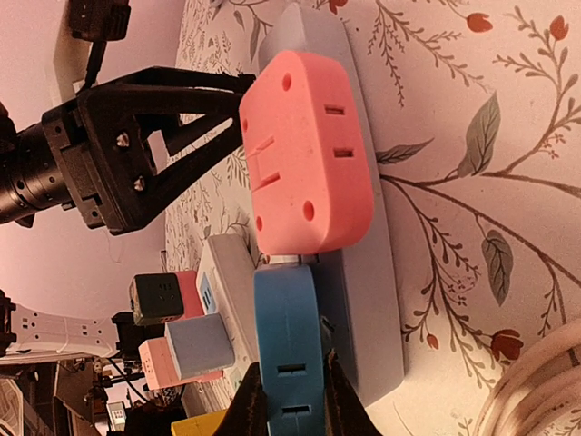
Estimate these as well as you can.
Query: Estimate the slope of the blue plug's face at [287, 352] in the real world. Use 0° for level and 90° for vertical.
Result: 58 degrees
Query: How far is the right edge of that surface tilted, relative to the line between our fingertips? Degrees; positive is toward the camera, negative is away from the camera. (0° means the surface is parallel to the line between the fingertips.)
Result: 1
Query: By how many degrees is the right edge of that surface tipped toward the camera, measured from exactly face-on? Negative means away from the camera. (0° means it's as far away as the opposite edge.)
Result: 3
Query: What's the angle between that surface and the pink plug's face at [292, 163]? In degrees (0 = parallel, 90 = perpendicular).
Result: 59 degrees
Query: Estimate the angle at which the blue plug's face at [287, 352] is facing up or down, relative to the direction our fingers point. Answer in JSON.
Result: {"direction": "up", "degrees": 33}
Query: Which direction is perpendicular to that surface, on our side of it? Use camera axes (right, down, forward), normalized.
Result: x=-0.03, y=-0.13, z=-0.99
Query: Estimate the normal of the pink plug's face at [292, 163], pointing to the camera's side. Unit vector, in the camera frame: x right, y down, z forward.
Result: x=-0.86, y=0.10, z=-0.50
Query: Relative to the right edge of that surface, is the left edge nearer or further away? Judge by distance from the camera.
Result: further away
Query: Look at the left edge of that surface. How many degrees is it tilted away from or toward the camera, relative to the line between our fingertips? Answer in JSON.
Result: {"direction": "away", "degrees": 59}
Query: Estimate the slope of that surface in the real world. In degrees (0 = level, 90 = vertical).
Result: 2 degrees
